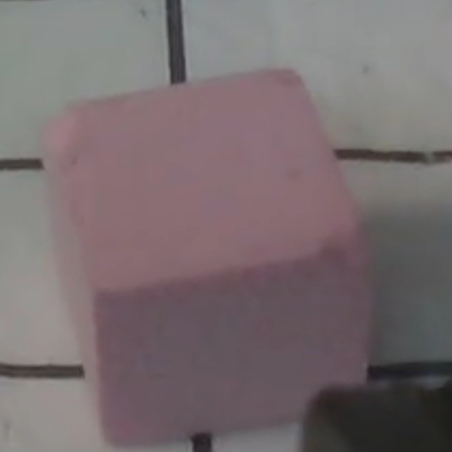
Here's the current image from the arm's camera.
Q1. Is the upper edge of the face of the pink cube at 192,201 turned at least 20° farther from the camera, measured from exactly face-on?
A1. yes

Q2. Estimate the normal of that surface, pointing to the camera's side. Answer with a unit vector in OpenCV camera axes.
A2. x=0.01, y=-0.62, z=-0.79

